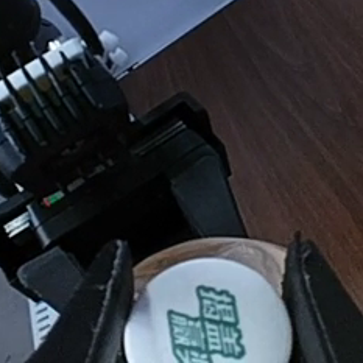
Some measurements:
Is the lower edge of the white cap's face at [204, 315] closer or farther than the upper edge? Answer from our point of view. closer
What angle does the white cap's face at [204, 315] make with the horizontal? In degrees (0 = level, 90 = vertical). 30°
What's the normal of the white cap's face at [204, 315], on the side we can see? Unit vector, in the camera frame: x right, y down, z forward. x=-0.02, y=-0.45, z=-0.89
